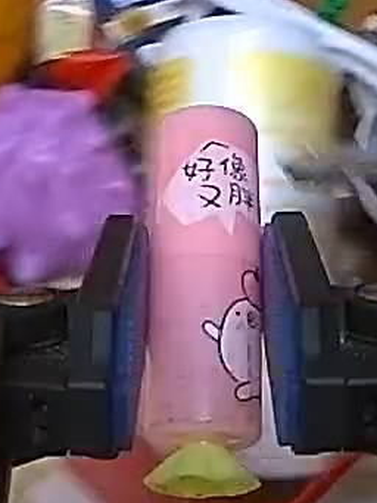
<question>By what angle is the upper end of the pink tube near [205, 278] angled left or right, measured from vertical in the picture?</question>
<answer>0°.</answer>
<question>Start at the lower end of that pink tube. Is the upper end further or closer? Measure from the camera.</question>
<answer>Further.</answer>
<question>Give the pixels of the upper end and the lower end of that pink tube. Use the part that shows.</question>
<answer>[206, 105] and [203, 451]</answer>
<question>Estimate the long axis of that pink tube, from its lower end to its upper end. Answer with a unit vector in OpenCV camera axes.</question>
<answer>[0.02, -0.84, 0.54]</answer>
